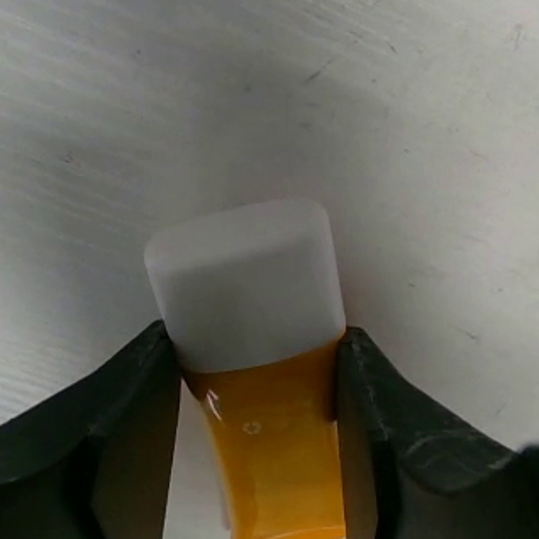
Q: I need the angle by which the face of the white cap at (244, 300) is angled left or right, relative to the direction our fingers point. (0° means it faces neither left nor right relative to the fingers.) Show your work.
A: Normal (right, down, forward): x=0.07, y=0.46, z=-0.89
Fingers: x=0.02, y=-0.78, z=0.63
Result: Right by 6 deg
